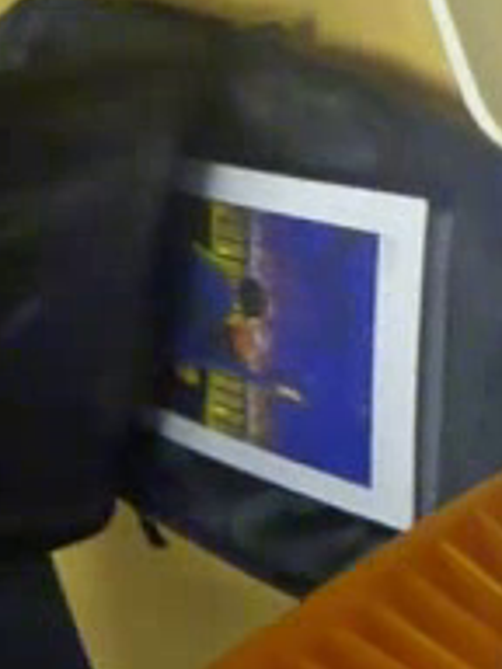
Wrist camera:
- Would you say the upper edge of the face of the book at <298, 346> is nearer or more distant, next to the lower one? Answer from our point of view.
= nearer
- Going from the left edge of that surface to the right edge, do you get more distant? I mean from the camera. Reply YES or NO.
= NO
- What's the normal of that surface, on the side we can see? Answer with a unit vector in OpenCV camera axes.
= (-0.70, 0.19, -0.69)
